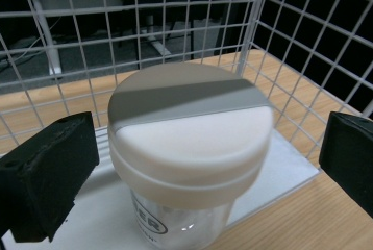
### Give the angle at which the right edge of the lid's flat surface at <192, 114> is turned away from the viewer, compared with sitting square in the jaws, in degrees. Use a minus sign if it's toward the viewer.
6

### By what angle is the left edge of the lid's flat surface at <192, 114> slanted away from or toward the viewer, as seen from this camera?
Toward the viewer by 8 degrees.

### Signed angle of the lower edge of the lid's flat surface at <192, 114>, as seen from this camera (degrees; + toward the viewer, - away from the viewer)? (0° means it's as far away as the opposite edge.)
47

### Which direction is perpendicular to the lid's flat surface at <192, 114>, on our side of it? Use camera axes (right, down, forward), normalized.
x=0.08, y=-0.69, z=-0.72

